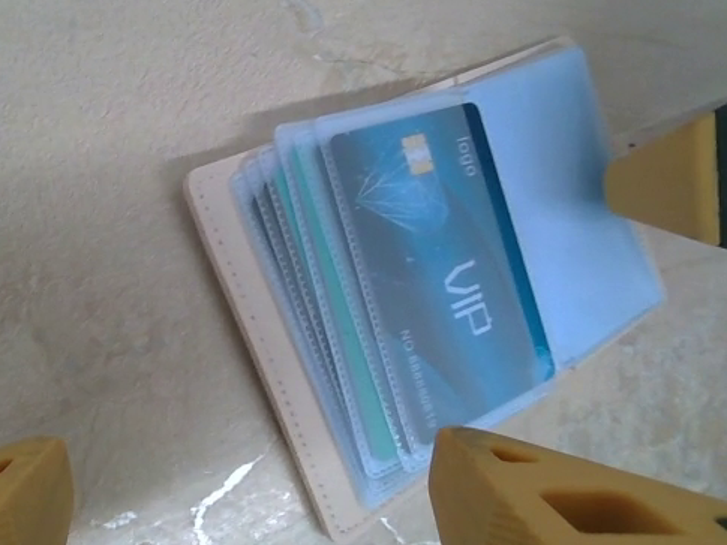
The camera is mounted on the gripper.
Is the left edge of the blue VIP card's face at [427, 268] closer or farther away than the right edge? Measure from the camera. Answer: closer
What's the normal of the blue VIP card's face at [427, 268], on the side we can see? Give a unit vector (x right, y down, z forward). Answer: [0.54, -0.05, -0.84]
